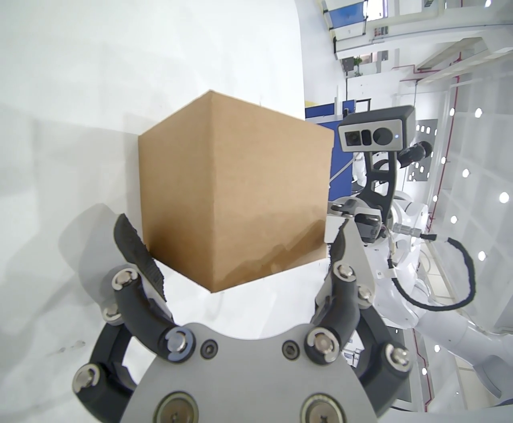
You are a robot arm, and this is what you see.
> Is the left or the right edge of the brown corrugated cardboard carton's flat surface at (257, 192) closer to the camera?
The left edge.
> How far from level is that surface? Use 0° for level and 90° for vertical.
25°.
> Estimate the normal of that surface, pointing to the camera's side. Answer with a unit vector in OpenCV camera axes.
x=0.62, y=0.15, z=-0.77
